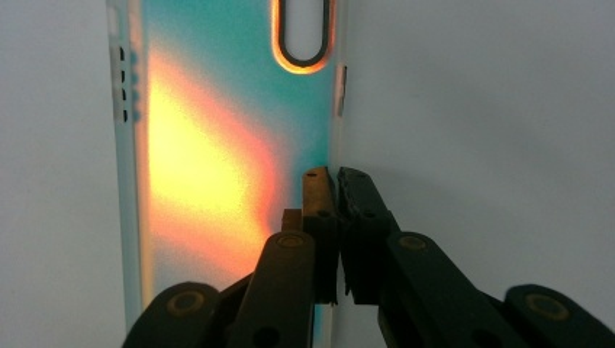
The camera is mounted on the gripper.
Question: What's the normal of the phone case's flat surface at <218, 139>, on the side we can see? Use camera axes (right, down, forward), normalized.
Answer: [-0.05, 0.15, -0.99]

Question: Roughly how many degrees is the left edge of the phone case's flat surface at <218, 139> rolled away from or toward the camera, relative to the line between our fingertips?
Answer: Away by 3°

